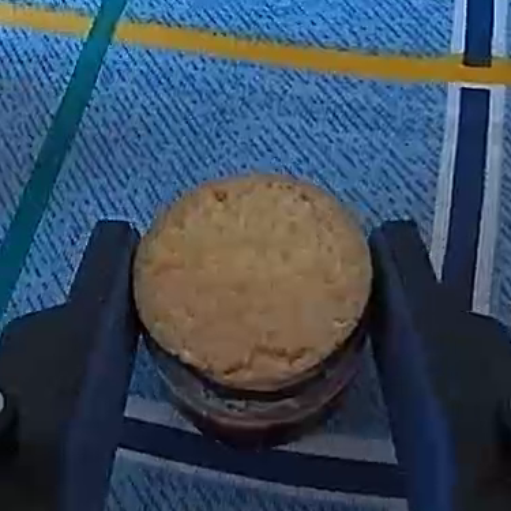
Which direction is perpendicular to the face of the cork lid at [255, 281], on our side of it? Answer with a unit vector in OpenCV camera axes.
[-0.10, -0.47, -0.88]
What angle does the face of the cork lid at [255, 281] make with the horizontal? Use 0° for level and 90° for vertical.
2 degrees.
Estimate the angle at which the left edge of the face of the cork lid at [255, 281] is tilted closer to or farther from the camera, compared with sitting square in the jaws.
Farther from the camera by 6 degrees.
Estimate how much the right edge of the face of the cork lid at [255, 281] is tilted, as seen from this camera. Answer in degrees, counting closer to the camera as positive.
6
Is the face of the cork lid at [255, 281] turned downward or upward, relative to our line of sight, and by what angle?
Upward by 27 degrees.
